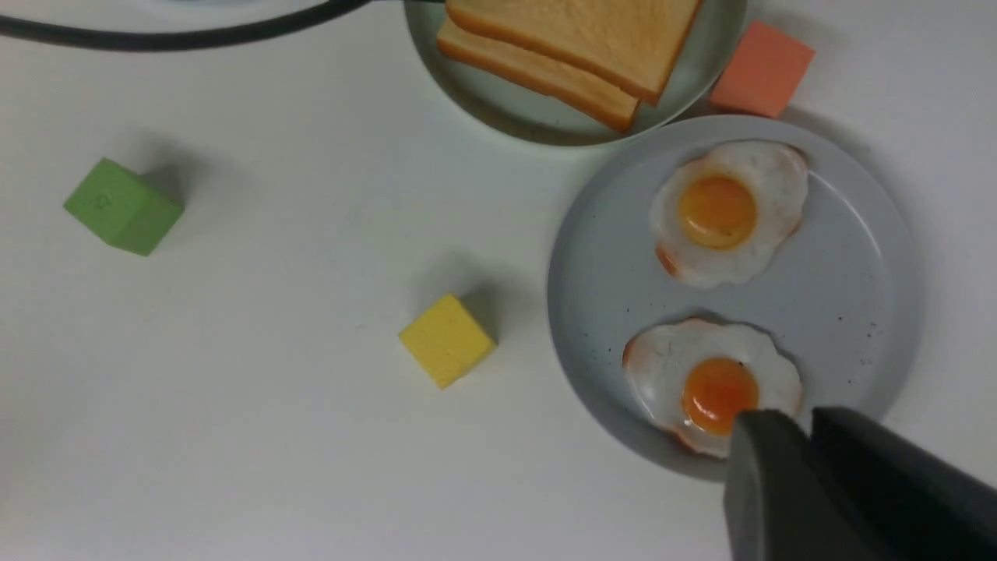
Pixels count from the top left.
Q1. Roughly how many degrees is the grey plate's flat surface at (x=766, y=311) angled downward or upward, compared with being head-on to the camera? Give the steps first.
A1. Normal (right, down, forward): x=-0.08, y=-0.14, z=-0.99
Result: 6 degrees up

